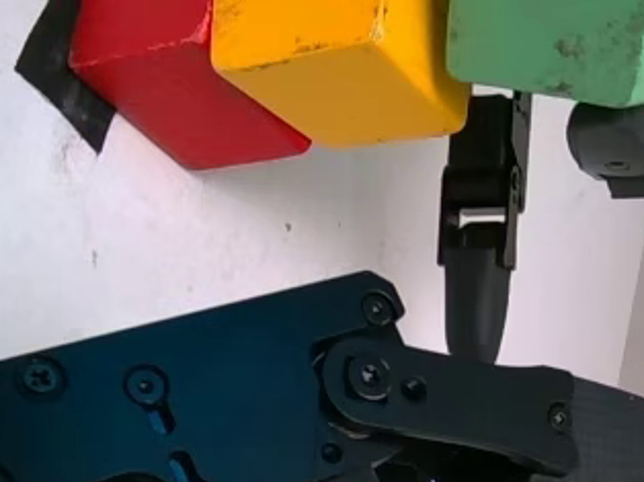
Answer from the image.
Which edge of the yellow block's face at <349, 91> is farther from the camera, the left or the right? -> The left edge.
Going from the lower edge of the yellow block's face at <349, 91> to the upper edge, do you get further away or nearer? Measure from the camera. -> Nearer.
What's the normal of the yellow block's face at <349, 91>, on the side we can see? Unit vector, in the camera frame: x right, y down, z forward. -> (-0.08, 0.95, -0.30)
